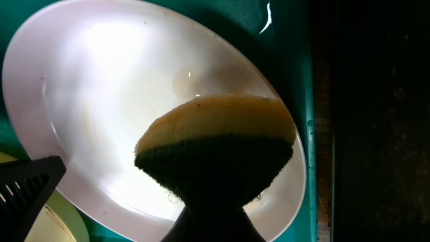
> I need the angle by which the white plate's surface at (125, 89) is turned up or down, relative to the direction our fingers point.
7° down
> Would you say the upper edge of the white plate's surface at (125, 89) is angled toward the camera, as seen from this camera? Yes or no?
yes
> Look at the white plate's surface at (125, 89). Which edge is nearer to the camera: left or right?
the right edge
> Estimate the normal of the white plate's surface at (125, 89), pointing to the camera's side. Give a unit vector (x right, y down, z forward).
[-0.24, 0.50, -0.83]
